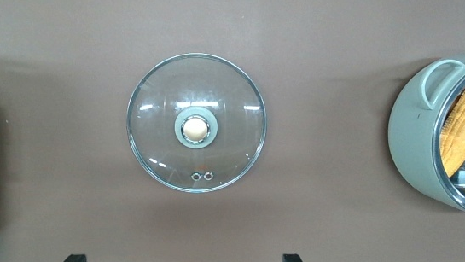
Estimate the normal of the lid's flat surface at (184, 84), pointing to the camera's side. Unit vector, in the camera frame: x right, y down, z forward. (0.07, 0.12, -0.99)
